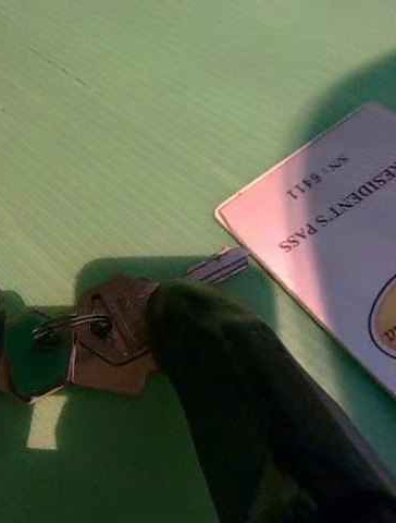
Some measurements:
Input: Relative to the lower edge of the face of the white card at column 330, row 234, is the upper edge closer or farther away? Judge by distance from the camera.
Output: farther away
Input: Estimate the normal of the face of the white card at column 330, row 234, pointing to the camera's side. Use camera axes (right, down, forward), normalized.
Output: x=-0.01, y=-0.42, z=-0.91
